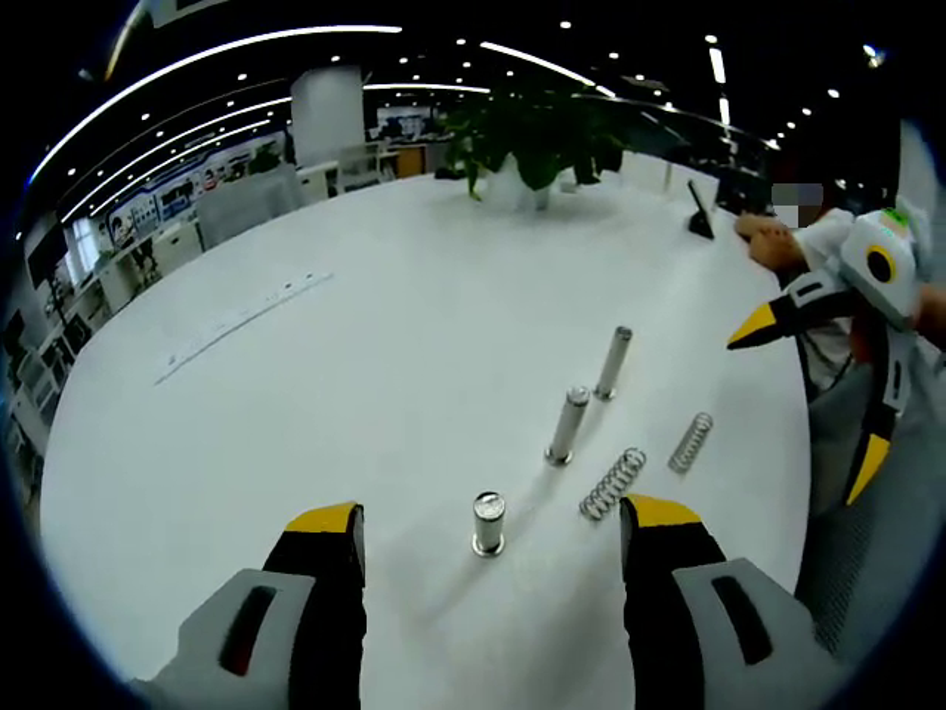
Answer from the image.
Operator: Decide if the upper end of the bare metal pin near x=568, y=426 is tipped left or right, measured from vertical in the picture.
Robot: Right
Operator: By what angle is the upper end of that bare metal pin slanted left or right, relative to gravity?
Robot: 0 deg
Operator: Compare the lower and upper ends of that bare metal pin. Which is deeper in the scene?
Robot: Lower
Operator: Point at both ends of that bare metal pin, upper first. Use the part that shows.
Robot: x=581, y=386 and x=554, y=465
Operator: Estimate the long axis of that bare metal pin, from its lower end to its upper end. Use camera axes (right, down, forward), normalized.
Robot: [-0.02, -0.76, -0.65]
